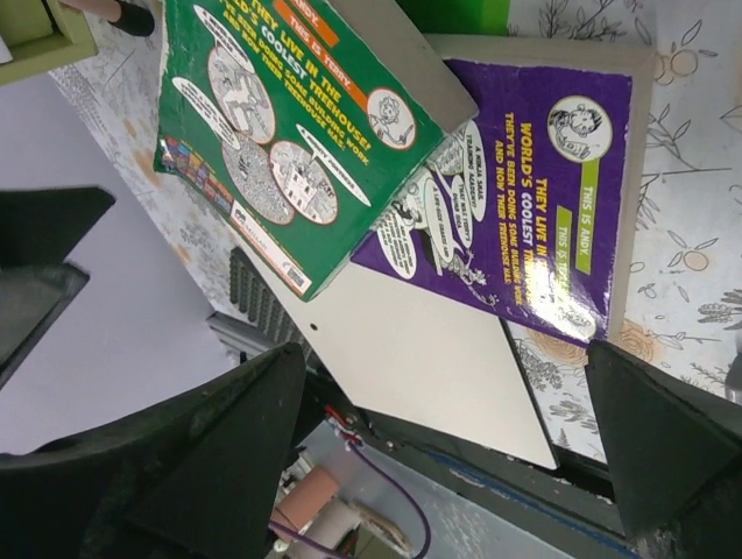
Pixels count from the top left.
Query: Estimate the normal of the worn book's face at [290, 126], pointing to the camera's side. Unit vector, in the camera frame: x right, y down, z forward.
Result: [-0.65, 0.58, -0.48]
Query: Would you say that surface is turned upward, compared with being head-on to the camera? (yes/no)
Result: no
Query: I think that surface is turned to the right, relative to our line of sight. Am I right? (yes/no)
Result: no
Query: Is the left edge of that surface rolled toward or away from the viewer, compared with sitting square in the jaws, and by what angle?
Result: 35 degrees away from the viewer
